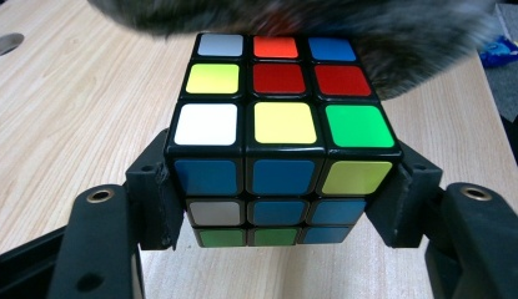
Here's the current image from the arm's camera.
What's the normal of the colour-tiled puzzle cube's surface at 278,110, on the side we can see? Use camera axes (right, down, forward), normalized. x=0.04, y=-0.54, z=-0.84
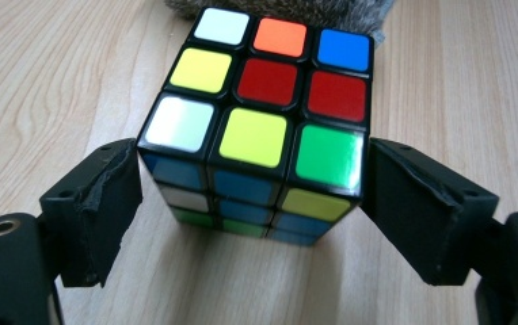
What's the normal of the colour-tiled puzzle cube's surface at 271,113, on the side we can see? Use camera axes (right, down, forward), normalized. x=0.08, y=-0.43, z=-0.90
